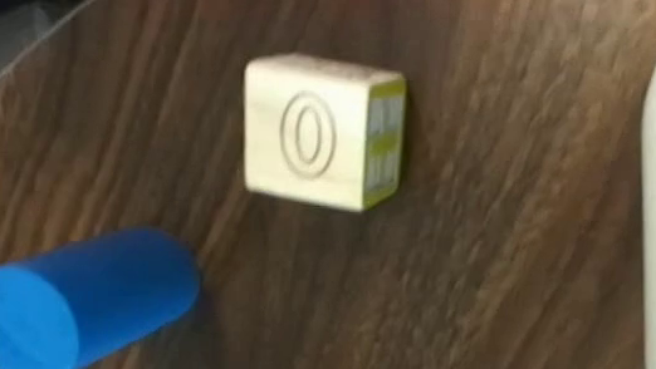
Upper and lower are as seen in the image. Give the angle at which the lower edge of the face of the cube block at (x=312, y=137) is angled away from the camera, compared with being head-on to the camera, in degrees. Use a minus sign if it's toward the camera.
8
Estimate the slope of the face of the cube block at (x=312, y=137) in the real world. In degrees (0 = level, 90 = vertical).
1 degree
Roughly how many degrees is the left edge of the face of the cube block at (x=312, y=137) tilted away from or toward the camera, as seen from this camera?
Away by 23 degrees
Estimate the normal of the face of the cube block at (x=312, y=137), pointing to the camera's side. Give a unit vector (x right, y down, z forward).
(-0.37, 0.16, -0.92)
